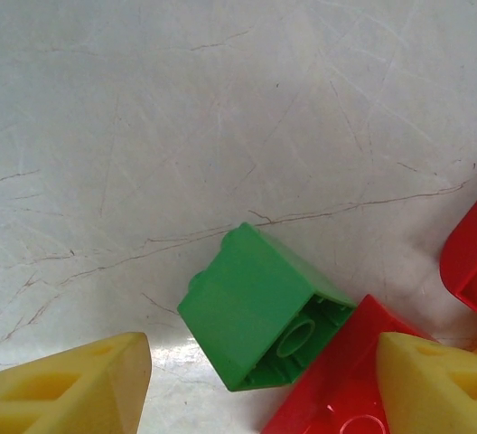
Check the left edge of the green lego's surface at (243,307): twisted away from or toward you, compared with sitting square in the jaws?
away from me

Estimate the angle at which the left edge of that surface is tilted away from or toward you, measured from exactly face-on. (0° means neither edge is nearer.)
away from me by 34 deg

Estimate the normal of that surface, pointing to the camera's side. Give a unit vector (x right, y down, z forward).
x=-0.57, y=-0.36, z=-0.74

